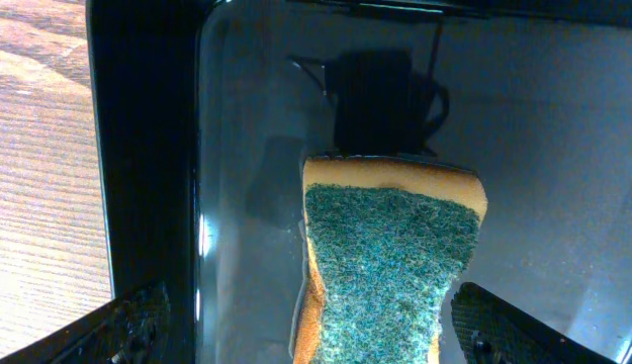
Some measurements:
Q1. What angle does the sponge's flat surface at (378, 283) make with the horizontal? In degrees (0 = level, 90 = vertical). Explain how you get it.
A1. Normal (right, down, forward): (-0.09, 0.19, -0.98)
Up: (-0.13, 0.29, -0.95)
Result: 6°

